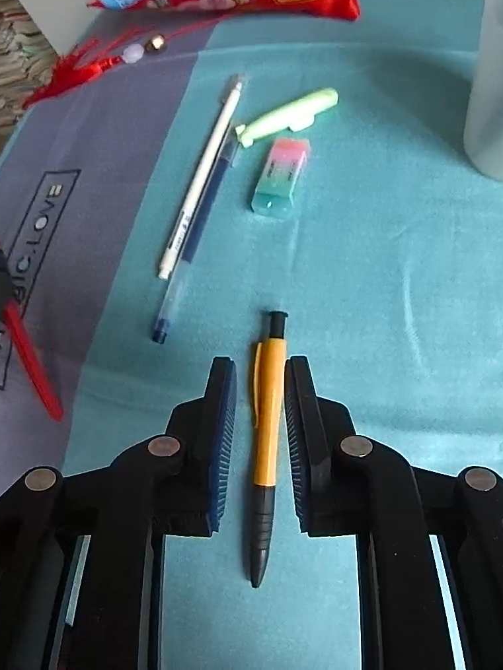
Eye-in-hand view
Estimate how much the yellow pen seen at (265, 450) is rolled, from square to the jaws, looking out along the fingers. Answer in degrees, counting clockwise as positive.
4

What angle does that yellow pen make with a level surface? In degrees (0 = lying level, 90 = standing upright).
0 degrees.

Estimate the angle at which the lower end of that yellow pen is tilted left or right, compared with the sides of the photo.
Left by 3 degrees.

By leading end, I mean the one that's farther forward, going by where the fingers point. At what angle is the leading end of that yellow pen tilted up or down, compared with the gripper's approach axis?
Up by 53 degrees.

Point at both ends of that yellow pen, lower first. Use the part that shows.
(257, 587) and (273, 311)

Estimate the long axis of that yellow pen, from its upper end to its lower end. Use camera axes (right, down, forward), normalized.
[-0.06, 0.97, -0.21]

